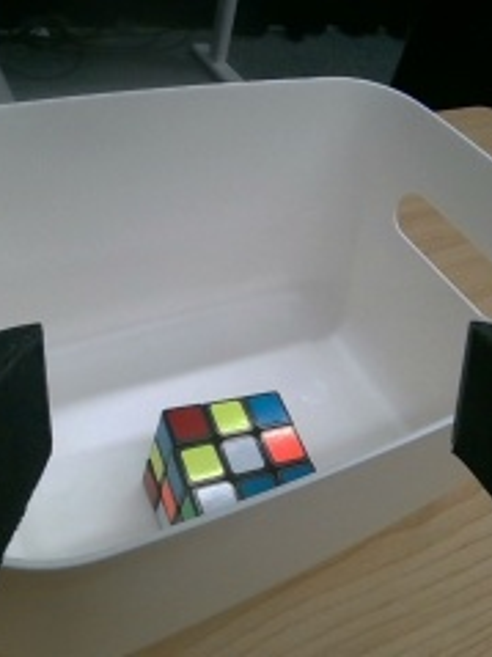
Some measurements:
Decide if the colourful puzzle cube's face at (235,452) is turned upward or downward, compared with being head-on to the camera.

Upward.

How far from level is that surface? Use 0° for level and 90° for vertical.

1°.

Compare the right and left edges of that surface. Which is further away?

The right edge.

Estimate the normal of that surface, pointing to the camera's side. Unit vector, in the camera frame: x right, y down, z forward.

(0.23, -0.66, -0.72)

